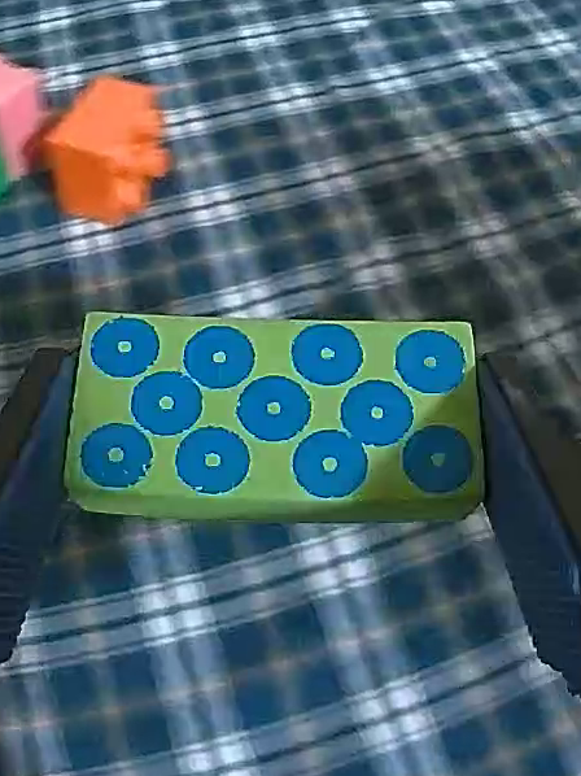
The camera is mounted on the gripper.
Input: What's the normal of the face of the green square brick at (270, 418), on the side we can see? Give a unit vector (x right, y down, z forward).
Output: [0.04, -0.31, -0.95]
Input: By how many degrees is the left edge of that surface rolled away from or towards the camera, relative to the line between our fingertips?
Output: 0°
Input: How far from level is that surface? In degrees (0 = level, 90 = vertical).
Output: 11°
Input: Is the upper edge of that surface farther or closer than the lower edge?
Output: farther
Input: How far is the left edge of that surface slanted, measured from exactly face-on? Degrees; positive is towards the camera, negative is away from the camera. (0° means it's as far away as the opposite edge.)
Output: 1
